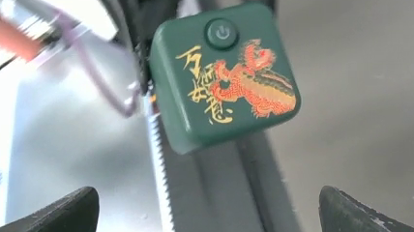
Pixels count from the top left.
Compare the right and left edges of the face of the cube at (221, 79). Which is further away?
right
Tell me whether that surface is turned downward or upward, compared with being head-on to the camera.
up
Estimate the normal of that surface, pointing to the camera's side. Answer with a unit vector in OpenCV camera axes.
(0.18, -0.19, -0.97)
